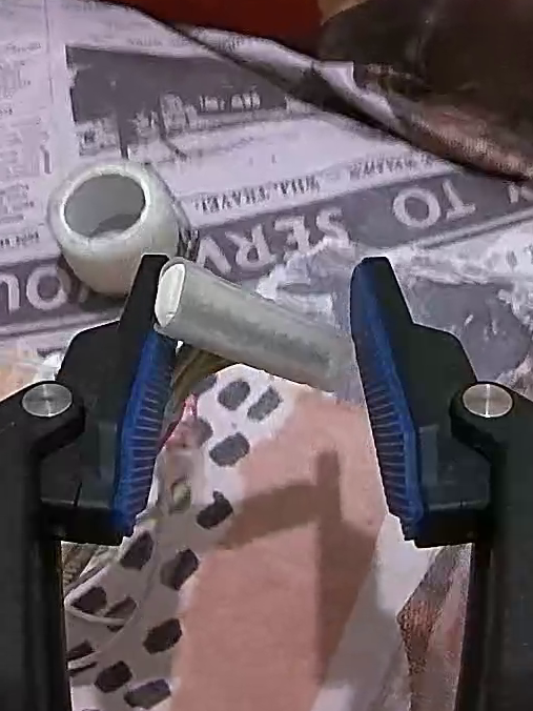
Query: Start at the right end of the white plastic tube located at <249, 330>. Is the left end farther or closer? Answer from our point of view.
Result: Closer.
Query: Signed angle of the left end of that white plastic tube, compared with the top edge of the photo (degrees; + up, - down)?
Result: 22
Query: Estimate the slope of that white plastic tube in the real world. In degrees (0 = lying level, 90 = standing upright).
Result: 52°.
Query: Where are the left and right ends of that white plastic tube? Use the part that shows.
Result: <154, 289> and <345, 368>
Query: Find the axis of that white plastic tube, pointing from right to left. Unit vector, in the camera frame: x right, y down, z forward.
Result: (-0.66, -0.25, -0.71)
